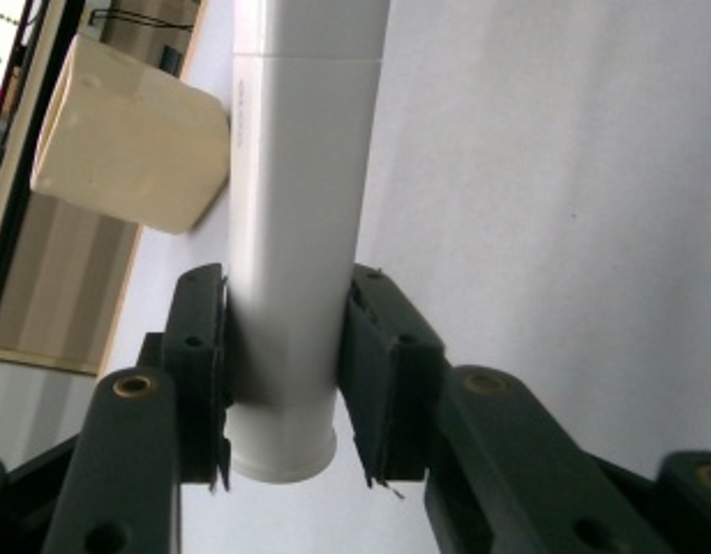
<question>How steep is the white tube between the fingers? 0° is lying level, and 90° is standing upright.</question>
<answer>21 degrees.</answer>
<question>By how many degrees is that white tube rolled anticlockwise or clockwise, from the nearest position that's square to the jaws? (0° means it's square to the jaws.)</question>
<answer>Clockwise by 1 degree.</answer>
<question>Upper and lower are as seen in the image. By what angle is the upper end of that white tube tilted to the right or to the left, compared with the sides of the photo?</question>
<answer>Right by 3 degrees.</answer>
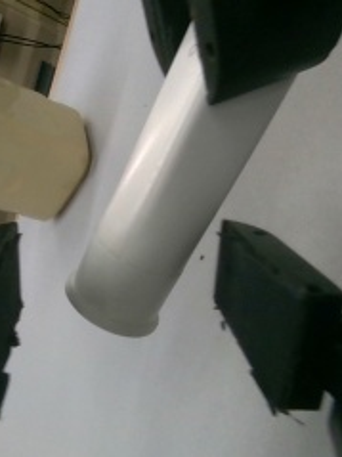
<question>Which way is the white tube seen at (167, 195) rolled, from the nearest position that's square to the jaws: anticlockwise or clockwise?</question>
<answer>Clockwise.</answer>
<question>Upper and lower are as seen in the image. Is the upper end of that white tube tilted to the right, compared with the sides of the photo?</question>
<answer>Yes.</answer>
